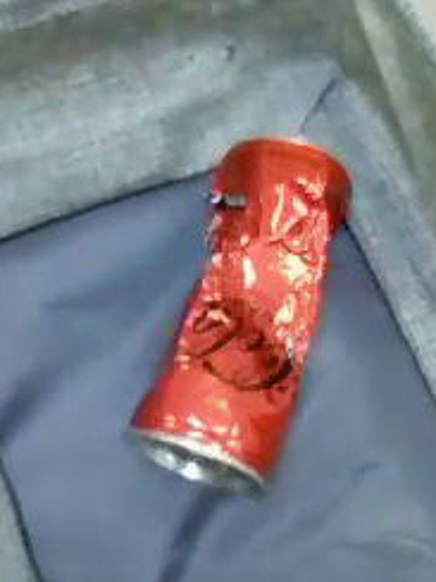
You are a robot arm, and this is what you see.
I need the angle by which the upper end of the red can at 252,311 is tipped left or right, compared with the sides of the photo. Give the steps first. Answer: Ends: upper 297,140; lower 204,482
Result: 15 deg right
